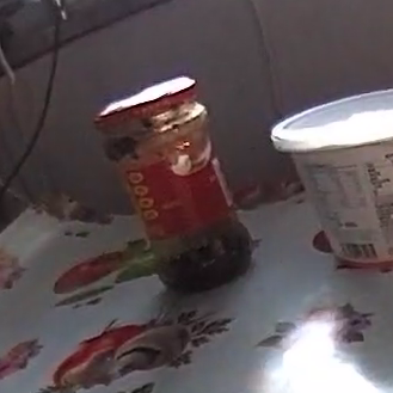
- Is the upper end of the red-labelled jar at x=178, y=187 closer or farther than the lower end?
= closer
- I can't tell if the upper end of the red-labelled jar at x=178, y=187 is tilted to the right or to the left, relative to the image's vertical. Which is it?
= left
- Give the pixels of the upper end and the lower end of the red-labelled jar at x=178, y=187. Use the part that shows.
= x=140, y=91 and x=217, y=285
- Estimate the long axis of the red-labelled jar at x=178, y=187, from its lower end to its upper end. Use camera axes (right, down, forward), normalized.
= (-0.35, -0.91, -0.24)
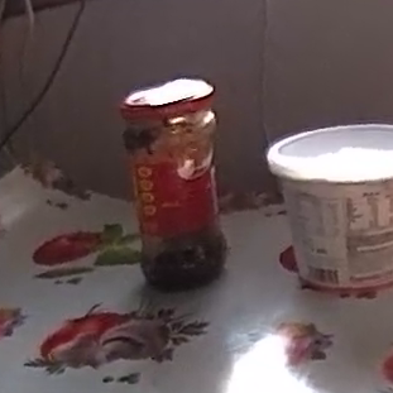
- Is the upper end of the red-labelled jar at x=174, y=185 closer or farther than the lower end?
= closer
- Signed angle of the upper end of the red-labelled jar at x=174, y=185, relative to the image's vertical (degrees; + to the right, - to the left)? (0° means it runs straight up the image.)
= -7
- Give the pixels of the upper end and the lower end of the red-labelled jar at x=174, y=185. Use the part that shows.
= x=164, y=81 and x=189, y=289
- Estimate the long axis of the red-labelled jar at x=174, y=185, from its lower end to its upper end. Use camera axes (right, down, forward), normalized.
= (-0.15, -0.94, -0.30)
